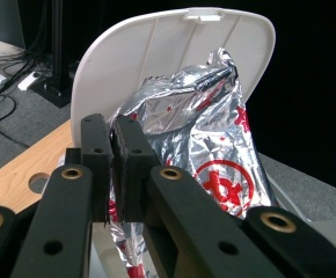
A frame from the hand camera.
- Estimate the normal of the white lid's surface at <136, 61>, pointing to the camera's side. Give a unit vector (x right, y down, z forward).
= [0.52, 0.69, -0.50]
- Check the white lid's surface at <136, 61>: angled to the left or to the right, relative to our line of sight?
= Right
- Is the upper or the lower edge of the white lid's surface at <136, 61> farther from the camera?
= The lower edge
